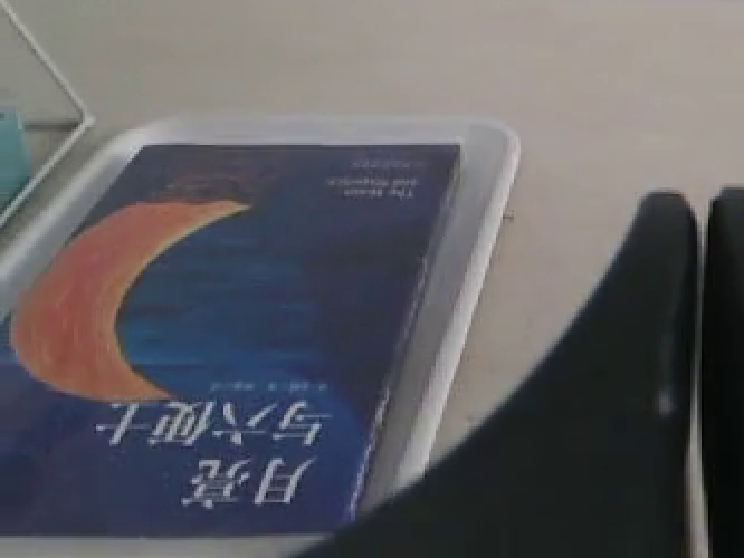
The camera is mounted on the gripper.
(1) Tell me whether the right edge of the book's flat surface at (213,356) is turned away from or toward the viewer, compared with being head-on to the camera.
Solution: toward
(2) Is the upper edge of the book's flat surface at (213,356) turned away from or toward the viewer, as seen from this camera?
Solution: away
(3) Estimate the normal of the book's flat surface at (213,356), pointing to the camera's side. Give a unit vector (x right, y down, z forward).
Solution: [-0.13, -0.78, -0.61]
